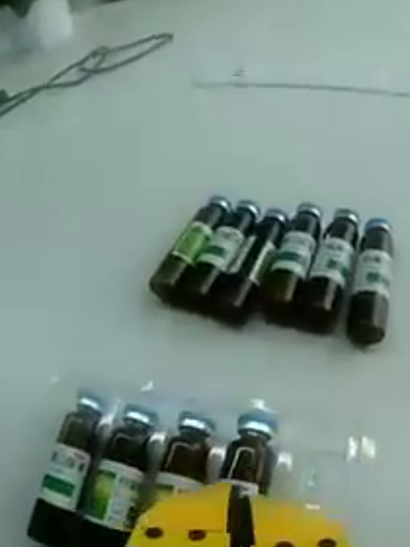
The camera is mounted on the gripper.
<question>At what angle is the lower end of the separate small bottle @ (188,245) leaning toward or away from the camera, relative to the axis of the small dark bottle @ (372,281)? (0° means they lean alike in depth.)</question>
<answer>4 degrees away from the camera.</answer>
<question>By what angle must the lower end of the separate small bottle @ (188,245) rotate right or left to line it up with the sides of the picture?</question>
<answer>Turn it 34 degrees right.</answer>
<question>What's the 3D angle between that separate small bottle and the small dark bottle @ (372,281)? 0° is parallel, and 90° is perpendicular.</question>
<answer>8 degrees.</answer>
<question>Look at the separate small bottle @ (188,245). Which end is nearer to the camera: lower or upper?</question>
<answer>The lower end.</answer>
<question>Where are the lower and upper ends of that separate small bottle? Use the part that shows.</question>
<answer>(155,295) and (223,196)</answer>
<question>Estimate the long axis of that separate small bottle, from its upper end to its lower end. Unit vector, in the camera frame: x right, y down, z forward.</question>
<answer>(-0.47, 0.75, -0.47)</answer>
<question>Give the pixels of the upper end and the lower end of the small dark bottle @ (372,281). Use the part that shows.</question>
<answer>(380,218) and (362,345)</answer>
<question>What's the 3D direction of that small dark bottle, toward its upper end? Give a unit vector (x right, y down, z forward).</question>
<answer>(0.34, -0.78, 0.53)</answer>
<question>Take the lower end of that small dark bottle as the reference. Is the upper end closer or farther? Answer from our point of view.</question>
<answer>Farther.</answer>
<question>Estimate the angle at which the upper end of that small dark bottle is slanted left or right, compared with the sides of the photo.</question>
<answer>8 degrees right.</answer>
